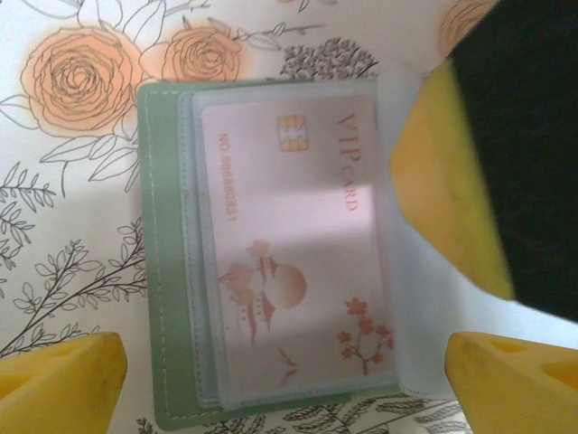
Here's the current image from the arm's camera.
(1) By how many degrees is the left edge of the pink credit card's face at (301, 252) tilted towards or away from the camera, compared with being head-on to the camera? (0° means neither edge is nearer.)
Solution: 6 deg towards the camera.
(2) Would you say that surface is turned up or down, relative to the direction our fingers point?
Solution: Up.
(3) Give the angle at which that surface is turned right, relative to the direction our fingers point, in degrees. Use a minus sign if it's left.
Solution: 6
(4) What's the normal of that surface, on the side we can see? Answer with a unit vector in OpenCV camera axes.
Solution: [0.07, -0.13, -0.99]
